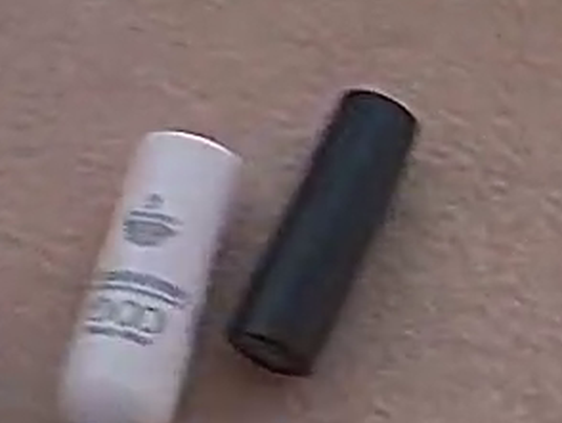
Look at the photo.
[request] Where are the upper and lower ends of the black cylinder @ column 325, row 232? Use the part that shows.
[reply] column 387, row 97 and column 261, row 367
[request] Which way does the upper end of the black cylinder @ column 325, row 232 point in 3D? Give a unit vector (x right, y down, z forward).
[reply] x=0.40, y=-0.83, z=0.39
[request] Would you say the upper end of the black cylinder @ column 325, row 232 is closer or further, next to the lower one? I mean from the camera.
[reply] further
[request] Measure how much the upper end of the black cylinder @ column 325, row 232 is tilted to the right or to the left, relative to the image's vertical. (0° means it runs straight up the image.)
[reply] right by 25 degrees
